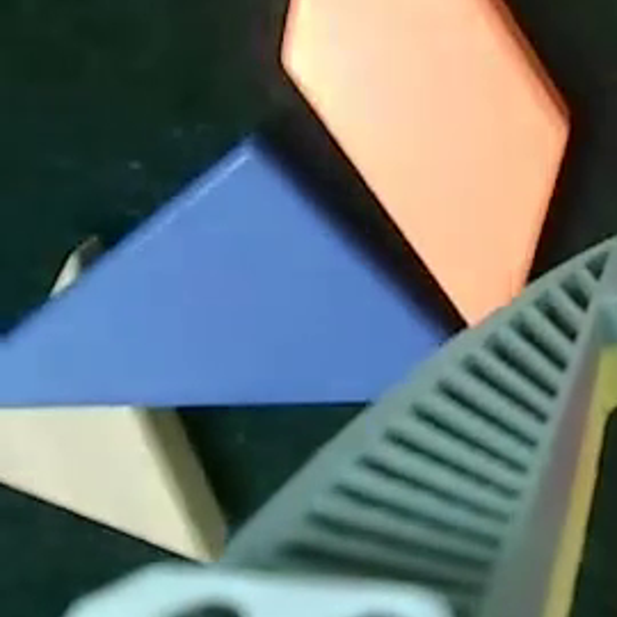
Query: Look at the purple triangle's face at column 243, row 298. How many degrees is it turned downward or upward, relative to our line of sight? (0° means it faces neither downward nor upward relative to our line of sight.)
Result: Downward by 26°
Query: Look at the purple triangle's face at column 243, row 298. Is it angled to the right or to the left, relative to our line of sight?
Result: To the left
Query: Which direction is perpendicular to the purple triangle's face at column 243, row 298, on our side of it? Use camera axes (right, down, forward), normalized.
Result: x=-0.21, y=0.44, z=-0.87
